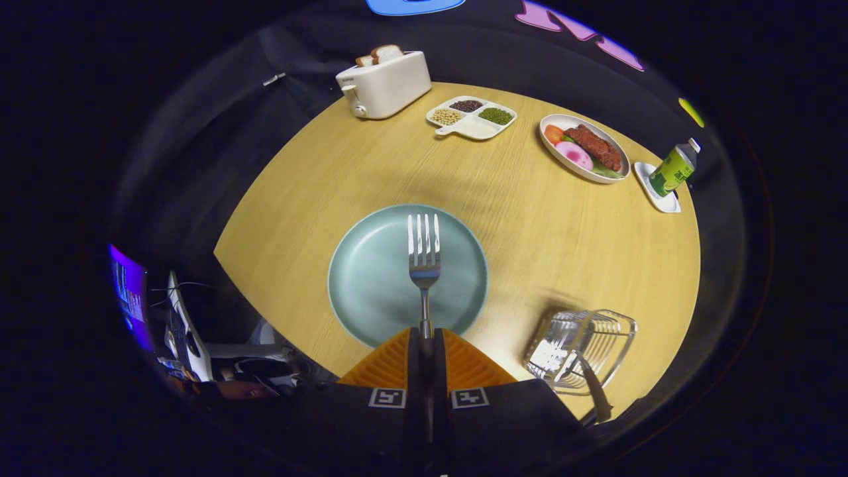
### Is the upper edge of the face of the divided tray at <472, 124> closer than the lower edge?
No

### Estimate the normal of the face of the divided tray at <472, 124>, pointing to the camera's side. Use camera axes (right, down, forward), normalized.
x=-0.16, y=-0.35, z=-0.92

